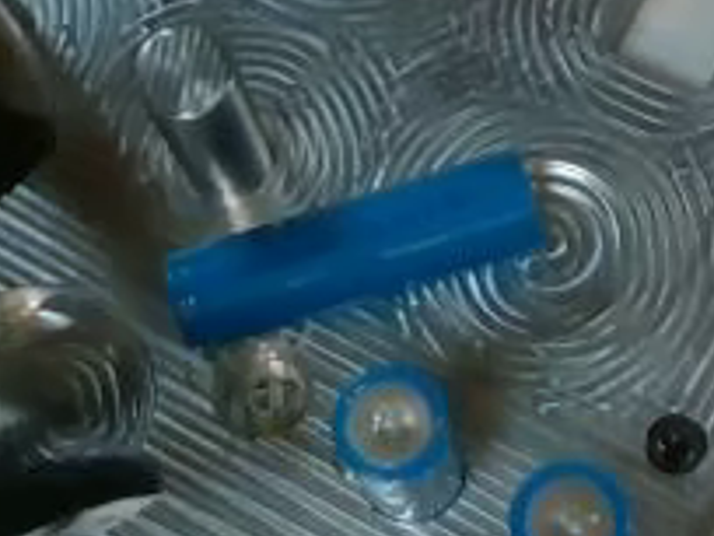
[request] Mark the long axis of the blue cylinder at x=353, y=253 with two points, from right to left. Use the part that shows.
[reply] x=535, y=196 and x=173, y=308
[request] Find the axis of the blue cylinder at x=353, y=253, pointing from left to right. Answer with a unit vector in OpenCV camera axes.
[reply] [0.96, -0.30, -0.03]
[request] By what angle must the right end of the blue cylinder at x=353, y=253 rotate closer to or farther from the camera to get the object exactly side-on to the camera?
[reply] turn it 2° farther from the camera
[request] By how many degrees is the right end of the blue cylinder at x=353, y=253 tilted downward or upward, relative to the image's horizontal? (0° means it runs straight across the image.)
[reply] 17° upward
